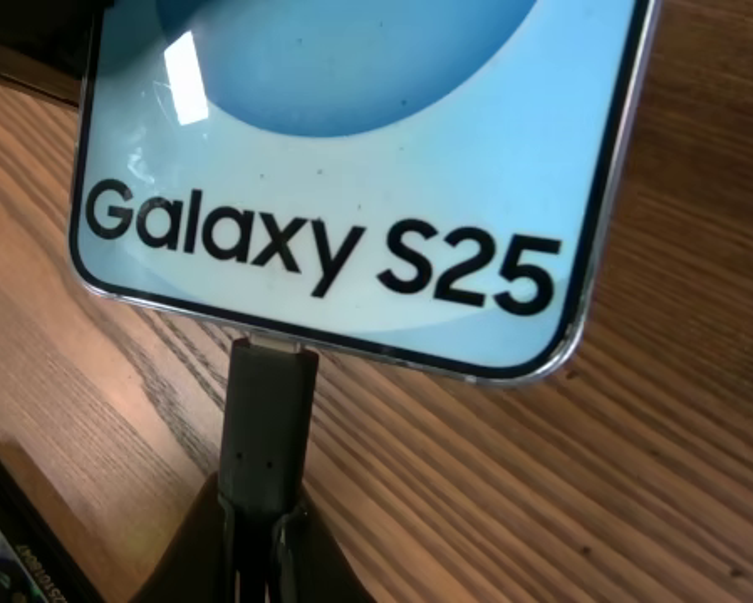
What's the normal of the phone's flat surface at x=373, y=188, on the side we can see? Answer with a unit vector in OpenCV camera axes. (-0.18, 0.05, -0.98)
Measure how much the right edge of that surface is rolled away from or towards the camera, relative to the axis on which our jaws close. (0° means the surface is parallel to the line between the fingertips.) 22 degrees towards.
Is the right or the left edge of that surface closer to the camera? Right.
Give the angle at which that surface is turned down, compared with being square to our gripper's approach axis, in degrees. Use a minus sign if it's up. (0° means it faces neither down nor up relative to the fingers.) -21
